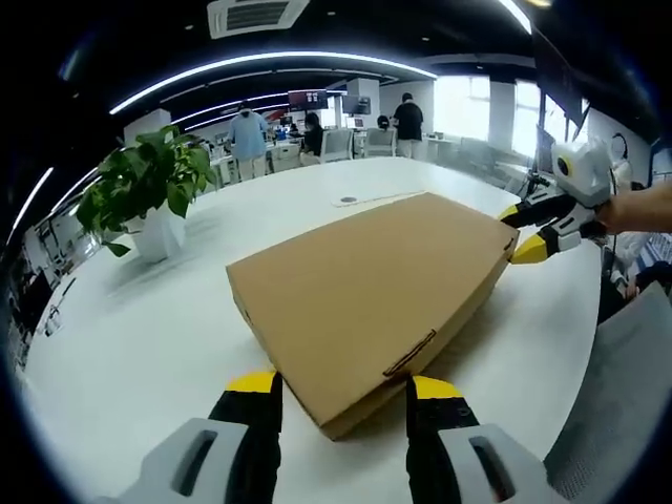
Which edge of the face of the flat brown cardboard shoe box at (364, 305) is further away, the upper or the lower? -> The upper edge
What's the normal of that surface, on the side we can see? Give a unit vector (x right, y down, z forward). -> [-0.05, -0.83, -0.56]
